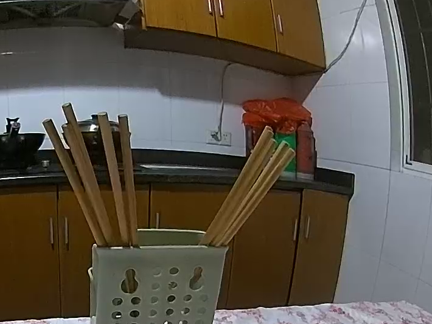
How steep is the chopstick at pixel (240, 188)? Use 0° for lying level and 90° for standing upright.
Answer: 63°
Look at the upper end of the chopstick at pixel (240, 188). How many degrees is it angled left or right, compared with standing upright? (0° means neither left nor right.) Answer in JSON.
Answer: {"direction": "right", "degrees": 27}
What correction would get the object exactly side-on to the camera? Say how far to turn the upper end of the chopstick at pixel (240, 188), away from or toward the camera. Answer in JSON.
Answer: {"turn": "away", "degrees": 8}
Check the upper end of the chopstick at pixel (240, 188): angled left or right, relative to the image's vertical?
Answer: right
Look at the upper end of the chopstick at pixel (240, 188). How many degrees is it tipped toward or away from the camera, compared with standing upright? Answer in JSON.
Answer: {"direction": "toward", "degrees": 4}
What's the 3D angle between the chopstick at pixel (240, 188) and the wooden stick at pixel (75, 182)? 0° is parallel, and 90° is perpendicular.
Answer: 43°
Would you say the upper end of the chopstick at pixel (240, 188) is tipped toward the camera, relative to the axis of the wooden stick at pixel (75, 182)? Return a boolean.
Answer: false
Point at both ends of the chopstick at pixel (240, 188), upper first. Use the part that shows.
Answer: (274, 130) and (204, 246)
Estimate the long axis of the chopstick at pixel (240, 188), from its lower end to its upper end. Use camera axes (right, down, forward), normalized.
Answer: (0.50, -0.86, -0.11)
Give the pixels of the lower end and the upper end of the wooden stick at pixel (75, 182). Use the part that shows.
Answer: (102, 247) and (46, 119)
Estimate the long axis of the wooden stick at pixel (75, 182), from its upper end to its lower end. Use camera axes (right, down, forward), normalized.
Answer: (0.15, 0.90, 0.42)
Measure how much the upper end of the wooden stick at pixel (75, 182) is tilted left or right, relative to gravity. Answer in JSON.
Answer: {"direction": "left", "degrees": 21}
